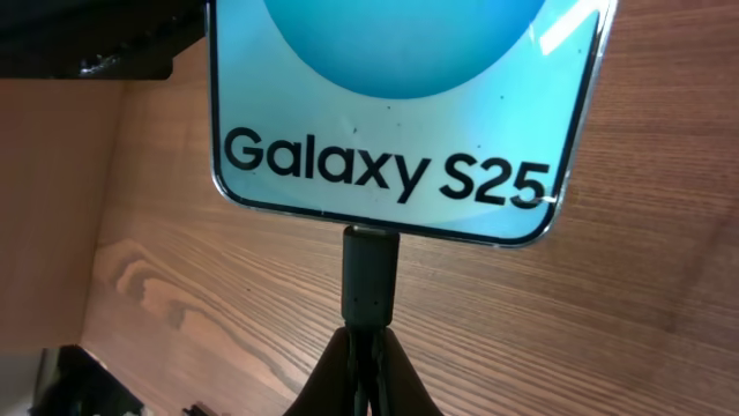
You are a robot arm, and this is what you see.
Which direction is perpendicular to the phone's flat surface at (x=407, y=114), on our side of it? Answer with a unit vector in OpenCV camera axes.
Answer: [-0.16, 0.25, -0.95]
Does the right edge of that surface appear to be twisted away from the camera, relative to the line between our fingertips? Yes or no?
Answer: no
